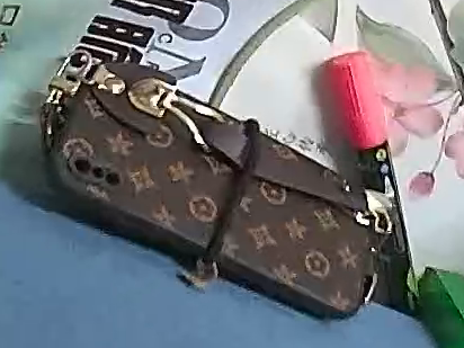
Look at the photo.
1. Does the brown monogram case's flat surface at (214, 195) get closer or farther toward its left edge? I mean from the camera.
Closer.
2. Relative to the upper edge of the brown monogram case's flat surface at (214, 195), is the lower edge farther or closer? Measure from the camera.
Closer.
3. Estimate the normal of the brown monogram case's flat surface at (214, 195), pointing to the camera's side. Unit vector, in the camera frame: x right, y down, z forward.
(0.45, -0.43, -0.78)
